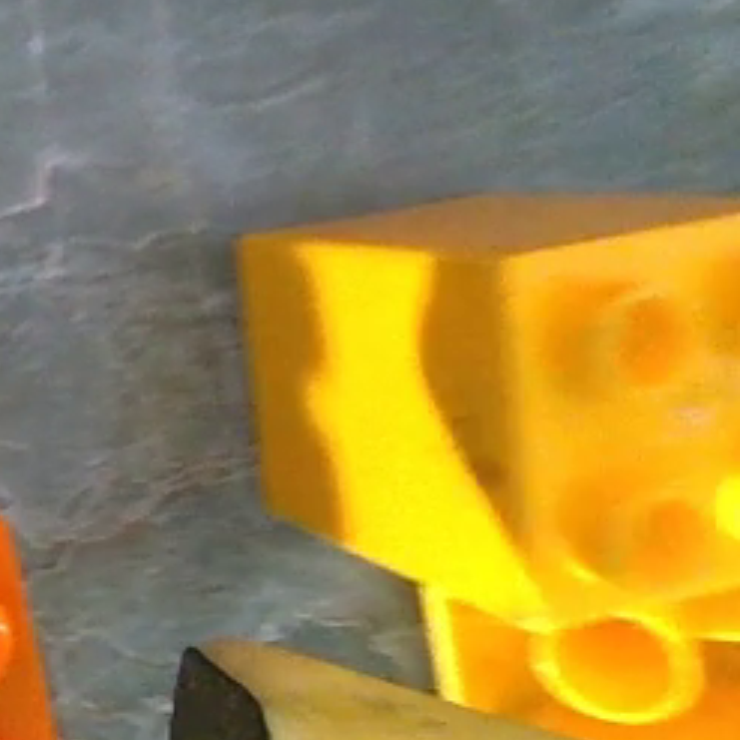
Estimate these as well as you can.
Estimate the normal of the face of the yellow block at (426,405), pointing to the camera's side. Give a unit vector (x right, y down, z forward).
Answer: (-0.79, 0.18, -0.58)
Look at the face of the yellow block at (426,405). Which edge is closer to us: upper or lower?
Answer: Upper.
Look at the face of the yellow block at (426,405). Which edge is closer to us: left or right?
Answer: Right.
